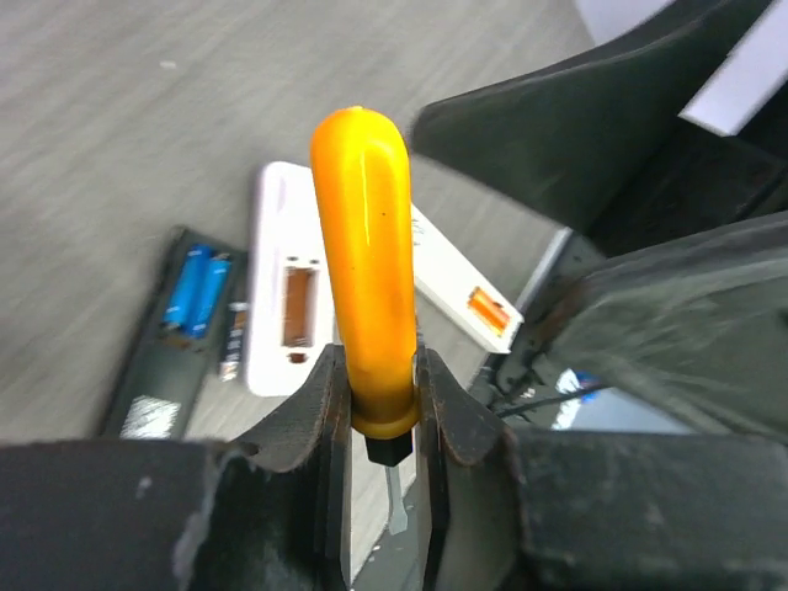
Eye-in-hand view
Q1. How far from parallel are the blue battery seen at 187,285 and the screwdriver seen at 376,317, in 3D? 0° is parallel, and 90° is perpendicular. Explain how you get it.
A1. Ends: upper 203,244; lower 171,327
Axis, lower to upper (right, down, forward): x=0.24, y=-0.93, z=0.27
Other ends: upper 358,107; lower 395,532
Other axis, lower to upper: x=-0.05, y=-0.81, z=-0.58
Result: 54°.

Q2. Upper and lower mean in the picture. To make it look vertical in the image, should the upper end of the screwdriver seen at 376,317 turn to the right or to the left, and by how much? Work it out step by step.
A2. Ends: upper 358,107; lower 395,532
Result: Turn it to the right by 5°.

